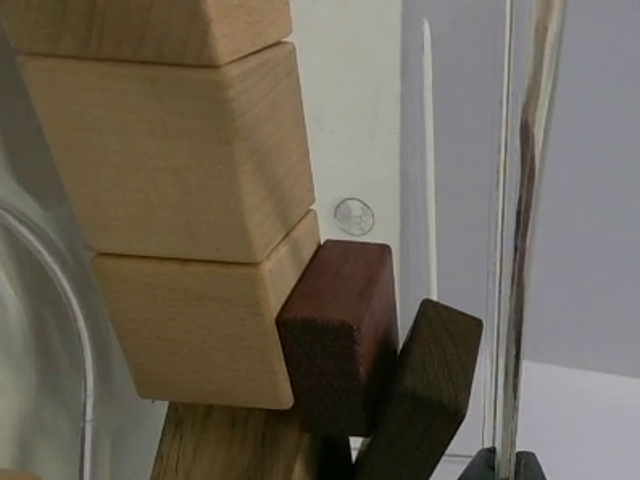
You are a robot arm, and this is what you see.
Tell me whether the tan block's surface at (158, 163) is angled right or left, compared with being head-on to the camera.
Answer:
Left.
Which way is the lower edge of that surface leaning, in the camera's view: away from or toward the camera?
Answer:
Away.
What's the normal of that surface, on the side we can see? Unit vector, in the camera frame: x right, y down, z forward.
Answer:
(-0.21, 0.37, -0.91)
